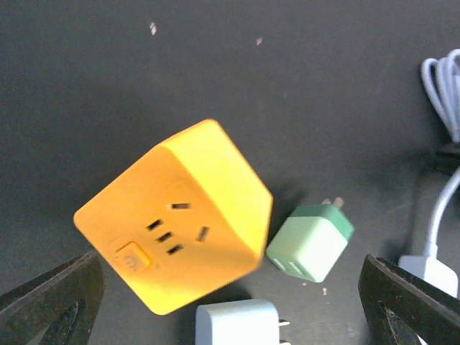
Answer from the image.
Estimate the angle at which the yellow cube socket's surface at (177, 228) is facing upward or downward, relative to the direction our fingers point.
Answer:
Upward by 8 degrees
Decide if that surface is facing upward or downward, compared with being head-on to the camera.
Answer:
Downward
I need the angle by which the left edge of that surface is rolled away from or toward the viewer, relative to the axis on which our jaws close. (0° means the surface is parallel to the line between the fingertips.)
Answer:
Away from the viewer by 6 degrees
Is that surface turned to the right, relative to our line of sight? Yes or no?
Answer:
No
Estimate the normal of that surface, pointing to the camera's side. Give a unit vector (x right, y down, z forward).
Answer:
(-0.13, 0.29, -0.95)
